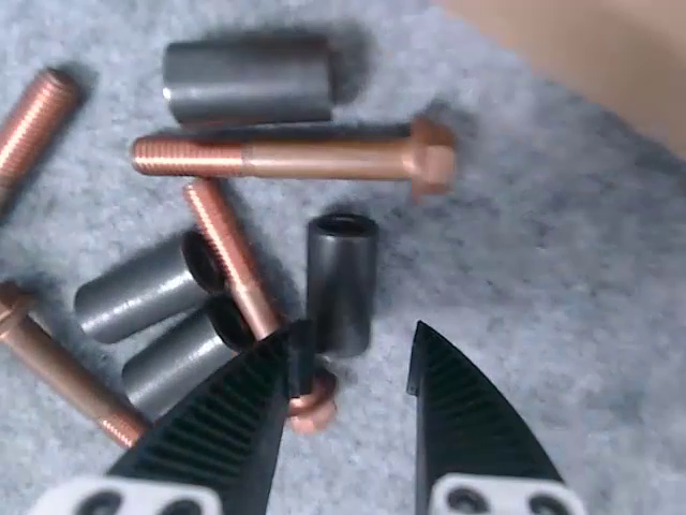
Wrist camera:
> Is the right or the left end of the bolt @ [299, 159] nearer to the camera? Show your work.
Ends: right [455, 159]; left [132, 159]
Axis, left to right (right, down, forward): x=0.99, y=0.02, z=-0.11
Result: Right
